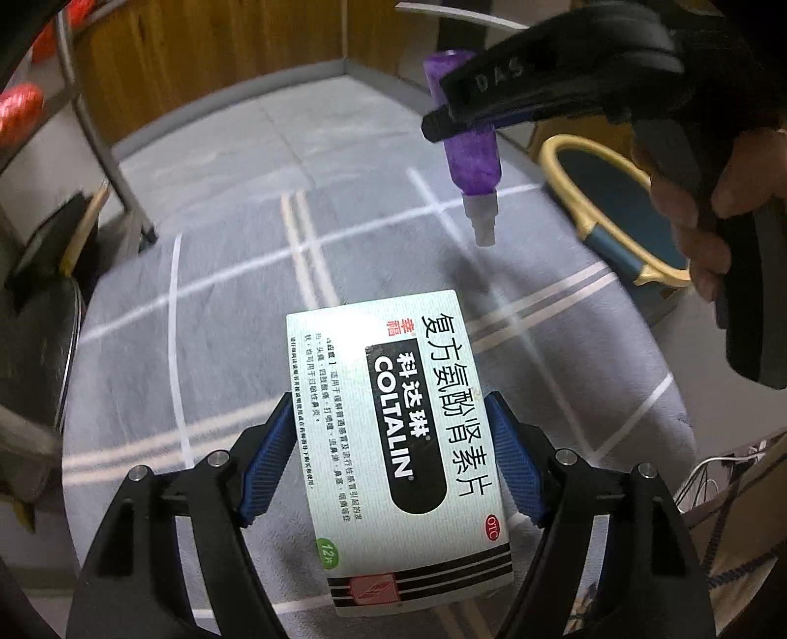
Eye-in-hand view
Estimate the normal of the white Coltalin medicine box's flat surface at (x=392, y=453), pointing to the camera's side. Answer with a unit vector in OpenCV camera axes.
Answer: [0.04, -0.40, -0.92]
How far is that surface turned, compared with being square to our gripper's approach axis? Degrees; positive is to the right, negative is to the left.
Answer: 1
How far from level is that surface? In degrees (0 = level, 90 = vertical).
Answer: 5 degrees
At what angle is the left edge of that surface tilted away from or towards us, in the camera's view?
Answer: towards us by 2 degrees
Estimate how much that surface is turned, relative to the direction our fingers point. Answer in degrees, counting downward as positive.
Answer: -38
